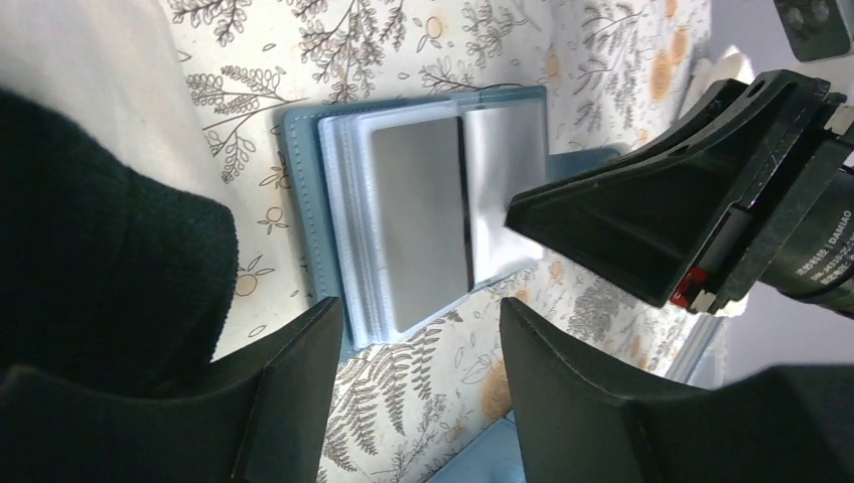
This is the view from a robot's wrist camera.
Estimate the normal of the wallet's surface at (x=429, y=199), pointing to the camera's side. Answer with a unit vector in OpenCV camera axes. [0.70, 0.15, -0.70]
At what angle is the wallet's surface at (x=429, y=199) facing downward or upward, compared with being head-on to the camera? 7 degrees downward
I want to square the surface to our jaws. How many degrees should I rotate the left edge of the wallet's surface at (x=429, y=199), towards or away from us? Turn it 45 degrees away from us
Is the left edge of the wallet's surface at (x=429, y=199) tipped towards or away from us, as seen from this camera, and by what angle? 45 degrees towards us
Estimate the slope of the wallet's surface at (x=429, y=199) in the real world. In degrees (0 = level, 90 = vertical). 3 degrees
